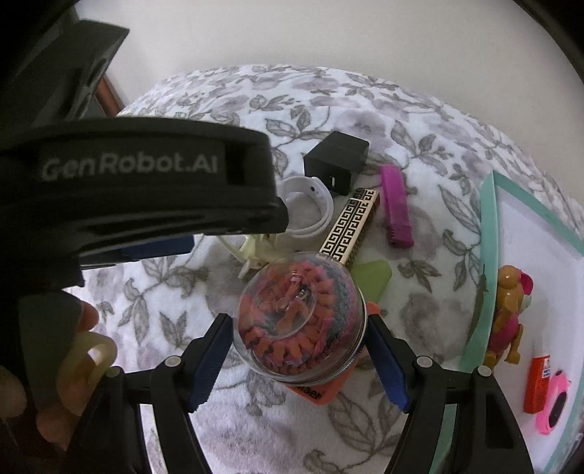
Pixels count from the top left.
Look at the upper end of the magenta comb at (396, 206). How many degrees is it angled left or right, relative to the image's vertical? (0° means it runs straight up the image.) Left by 8°.
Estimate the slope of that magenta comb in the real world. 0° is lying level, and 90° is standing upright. 1°.
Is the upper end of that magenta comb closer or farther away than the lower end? Farther away.
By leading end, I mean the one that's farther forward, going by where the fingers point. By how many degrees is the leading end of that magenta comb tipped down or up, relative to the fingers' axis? Up by 52°.
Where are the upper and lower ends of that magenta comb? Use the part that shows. (388, 164) and (400, 248)
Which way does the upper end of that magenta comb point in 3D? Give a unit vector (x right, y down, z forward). (0.13, -0.88, 0.46)
